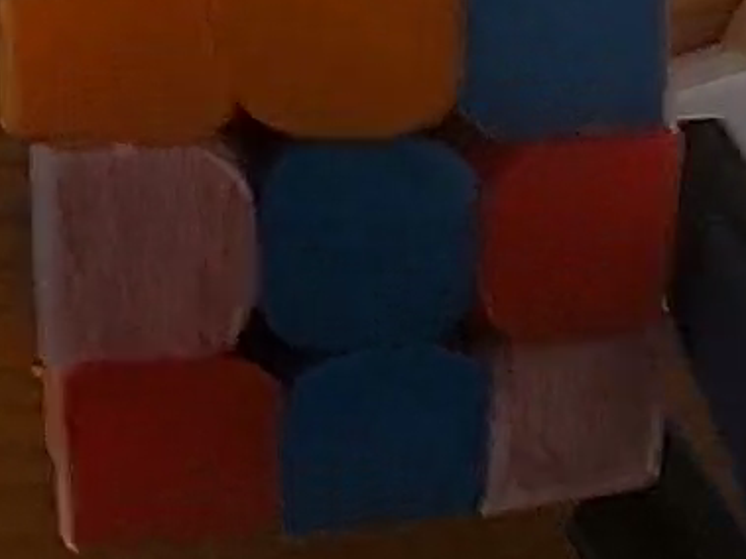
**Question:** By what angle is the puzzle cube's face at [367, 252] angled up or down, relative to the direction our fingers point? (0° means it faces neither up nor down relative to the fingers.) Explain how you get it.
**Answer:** Normal (right, down, forward): [0.20, 0.31, -0.93]
Fingers: [-0.06, -0.60, 0.80]
Result: up by 18 deg

